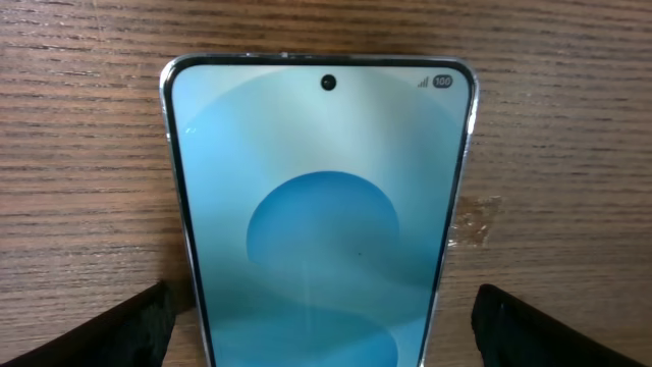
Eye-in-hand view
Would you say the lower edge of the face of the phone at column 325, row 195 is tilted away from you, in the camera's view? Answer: Yes.
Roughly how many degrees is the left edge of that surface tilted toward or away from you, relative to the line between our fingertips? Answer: 8 degrees toward.
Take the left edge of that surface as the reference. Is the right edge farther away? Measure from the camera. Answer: Yes.
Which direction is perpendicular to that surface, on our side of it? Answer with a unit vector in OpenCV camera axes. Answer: [0.14, 0.39, -0.91]
